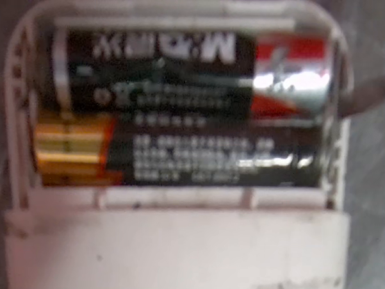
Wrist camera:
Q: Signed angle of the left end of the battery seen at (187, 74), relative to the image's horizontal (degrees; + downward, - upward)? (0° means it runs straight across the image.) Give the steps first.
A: Ends: left (40, 66); right (334, 81)
Result: -3
